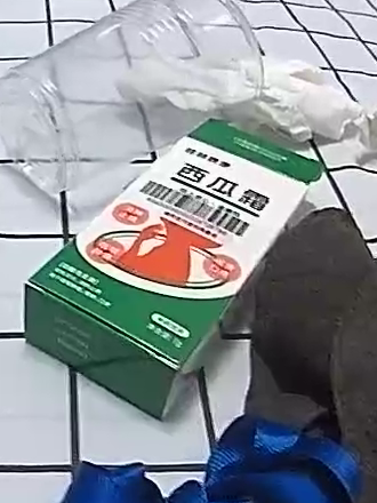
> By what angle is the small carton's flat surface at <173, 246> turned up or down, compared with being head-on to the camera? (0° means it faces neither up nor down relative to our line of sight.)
49° up
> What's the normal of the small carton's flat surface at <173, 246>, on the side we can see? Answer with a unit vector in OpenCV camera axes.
(0.16, -0.74, -0.65)
